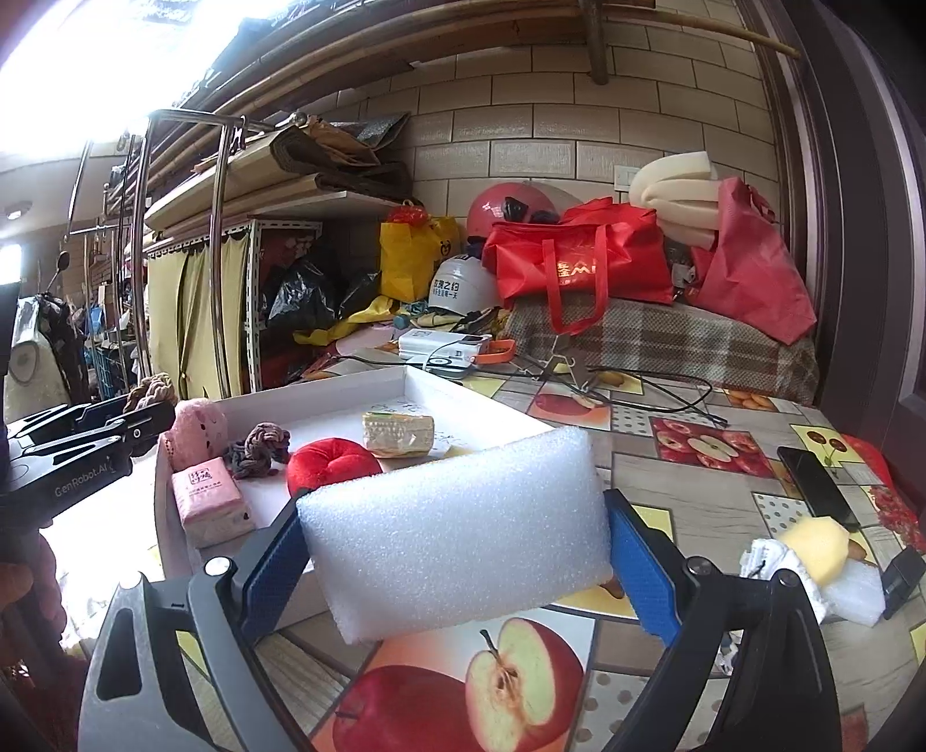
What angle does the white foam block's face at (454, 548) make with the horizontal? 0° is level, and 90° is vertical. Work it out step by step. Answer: Normal (right, down, forward): x=0.01, y=-0.17, z=-0.98
Up: x=0.05, y=-0.94, z=-0.33
Result: 60°
